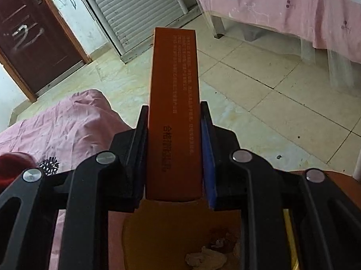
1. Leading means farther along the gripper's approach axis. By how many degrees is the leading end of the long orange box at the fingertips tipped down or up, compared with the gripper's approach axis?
up by 38 deg
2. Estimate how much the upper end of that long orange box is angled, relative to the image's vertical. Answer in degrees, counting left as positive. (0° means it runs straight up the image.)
1
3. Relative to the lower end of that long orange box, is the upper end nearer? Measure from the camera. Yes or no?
no
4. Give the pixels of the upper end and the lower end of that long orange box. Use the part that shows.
x=173, y=27 and x=176, y=200
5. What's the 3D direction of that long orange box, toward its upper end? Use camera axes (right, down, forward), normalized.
x=-0.03, y=-0.95, z=0.30
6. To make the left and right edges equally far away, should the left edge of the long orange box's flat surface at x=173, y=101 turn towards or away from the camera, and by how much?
turn it away from the camera by 5 deg
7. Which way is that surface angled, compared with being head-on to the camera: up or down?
up
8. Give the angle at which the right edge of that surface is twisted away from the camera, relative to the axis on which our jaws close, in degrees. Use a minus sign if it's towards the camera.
4
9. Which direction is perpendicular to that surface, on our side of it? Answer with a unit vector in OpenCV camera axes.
x=0.10, y=-0.31, z=-0.95
